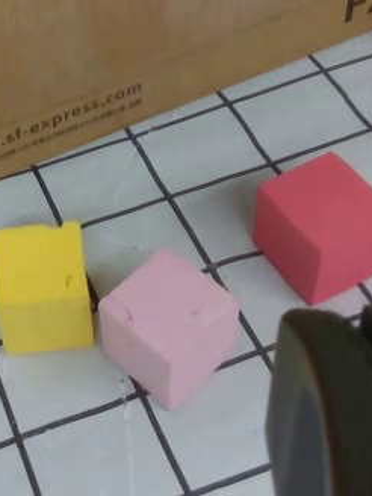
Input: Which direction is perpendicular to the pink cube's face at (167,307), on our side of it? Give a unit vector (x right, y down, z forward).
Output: (0.02, -0.56, -0.83)
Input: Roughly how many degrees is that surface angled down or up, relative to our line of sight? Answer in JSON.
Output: {"direction": "up", "degrees": 30}
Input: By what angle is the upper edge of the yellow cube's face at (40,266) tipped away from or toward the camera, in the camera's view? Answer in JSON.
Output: {"direction": "away", "degrees": 33}
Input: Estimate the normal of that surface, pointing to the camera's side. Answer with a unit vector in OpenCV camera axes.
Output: (0.04, -0.57, -0.82)
